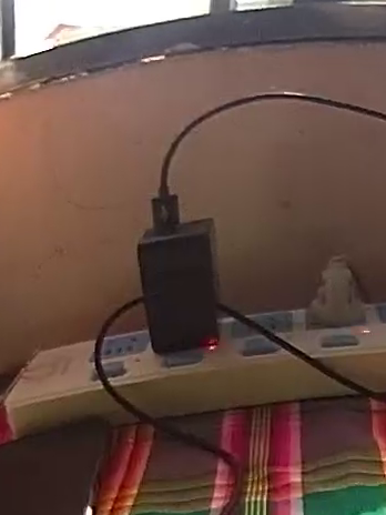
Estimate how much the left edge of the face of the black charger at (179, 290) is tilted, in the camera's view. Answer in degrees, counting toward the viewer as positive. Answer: 3
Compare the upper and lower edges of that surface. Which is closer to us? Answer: upper
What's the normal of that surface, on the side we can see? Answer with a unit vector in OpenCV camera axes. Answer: [0.06, 0.22, -0.97]
